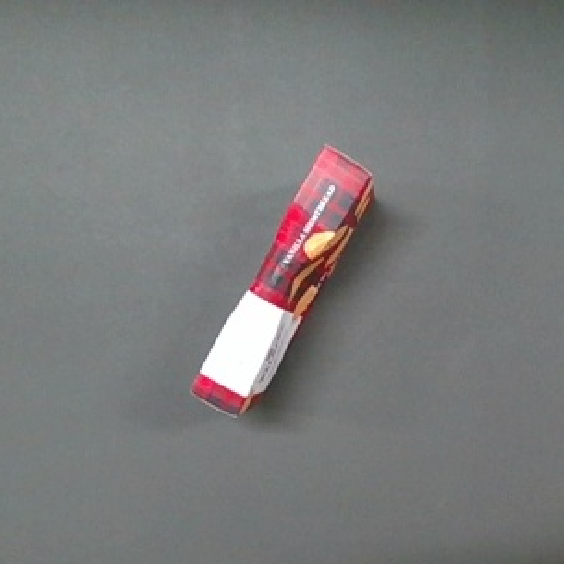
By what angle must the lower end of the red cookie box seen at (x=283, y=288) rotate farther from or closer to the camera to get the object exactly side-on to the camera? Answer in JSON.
{"turn": "closer", "degrees": 3}
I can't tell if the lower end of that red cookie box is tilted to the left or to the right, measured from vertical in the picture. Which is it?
left
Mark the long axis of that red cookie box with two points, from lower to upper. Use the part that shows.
(x=216, y=409) and (x=354, y=160)
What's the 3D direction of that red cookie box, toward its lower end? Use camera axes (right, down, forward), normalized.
x=-0.50, y=0.87, z=0.04
